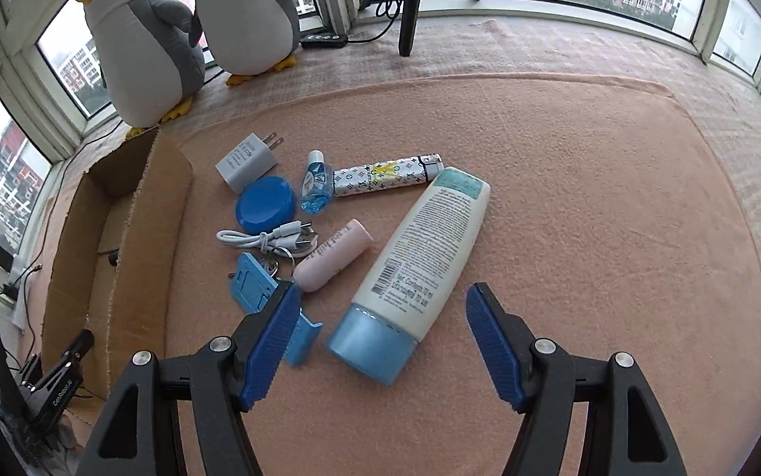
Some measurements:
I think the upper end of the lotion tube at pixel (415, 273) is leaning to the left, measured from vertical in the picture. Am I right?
no

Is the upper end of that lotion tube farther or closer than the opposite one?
farther

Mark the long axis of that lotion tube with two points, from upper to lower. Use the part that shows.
(470, 173) and (356, 369)

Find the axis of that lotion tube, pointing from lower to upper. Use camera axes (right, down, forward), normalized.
(0.52, -0.78, 0.35)

